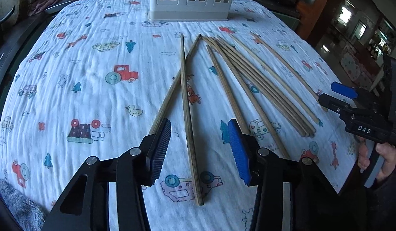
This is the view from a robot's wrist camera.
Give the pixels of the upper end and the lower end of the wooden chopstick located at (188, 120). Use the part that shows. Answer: (180, 34) and (199, 205)
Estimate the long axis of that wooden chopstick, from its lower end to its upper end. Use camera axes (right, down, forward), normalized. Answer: (-0.13, -0.89, 0.45)
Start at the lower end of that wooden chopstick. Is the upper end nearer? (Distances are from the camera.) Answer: No
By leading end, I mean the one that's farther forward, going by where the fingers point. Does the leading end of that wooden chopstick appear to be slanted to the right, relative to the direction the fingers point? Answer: No
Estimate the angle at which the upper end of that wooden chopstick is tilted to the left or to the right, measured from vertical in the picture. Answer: Left by 6 deg
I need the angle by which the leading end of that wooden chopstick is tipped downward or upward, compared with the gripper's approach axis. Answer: Up by 36 deg
